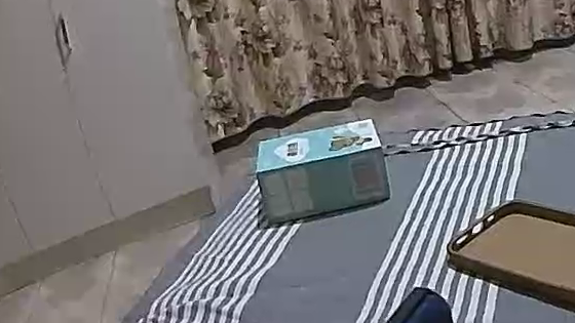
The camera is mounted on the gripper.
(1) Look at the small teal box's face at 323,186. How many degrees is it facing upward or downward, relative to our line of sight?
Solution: 21 degrees down
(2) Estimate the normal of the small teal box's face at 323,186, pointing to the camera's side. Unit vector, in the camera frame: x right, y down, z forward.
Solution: x=-0.03, y=0.32, z=-0.95
